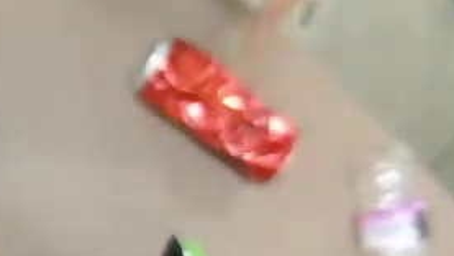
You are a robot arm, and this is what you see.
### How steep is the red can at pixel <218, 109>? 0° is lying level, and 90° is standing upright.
0°

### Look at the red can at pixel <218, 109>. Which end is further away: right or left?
right

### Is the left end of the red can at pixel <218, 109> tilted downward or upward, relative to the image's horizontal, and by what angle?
up by 40°

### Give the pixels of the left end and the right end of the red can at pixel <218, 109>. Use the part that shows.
<150, 55> and <284, 165>

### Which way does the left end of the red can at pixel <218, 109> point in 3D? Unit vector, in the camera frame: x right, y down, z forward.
[-0.77, -0.62, -0.17]

